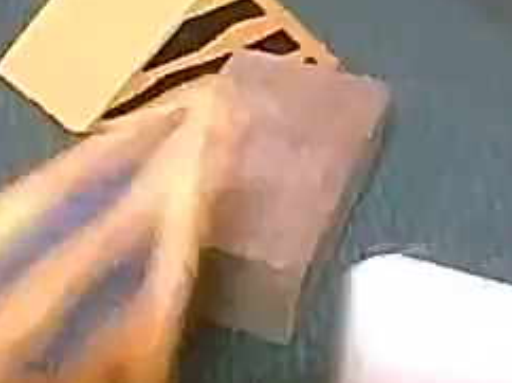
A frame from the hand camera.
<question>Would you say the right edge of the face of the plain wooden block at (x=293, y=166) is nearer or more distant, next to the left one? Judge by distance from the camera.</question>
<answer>more distant</answer>
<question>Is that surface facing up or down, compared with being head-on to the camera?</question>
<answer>up</answer>
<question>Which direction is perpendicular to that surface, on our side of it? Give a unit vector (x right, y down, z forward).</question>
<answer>x=0.18, y=-0.79, z=-0.59</answer>
